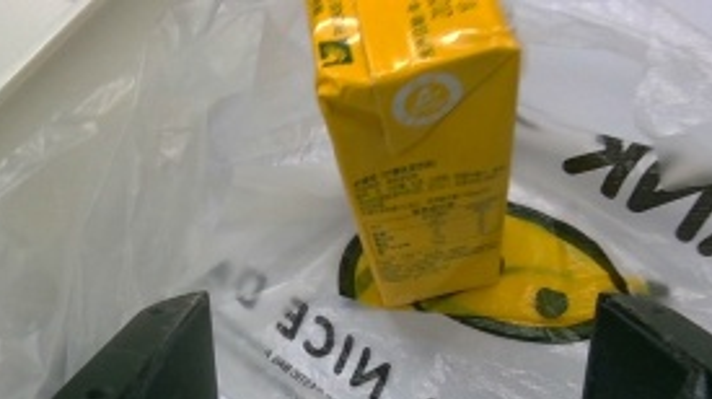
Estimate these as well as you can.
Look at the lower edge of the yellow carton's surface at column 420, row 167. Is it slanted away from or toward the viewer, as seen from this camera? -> Away.
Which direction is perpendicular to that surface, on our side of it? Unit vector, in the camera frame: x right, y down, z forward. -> [0.12, 0.79, -0.60]
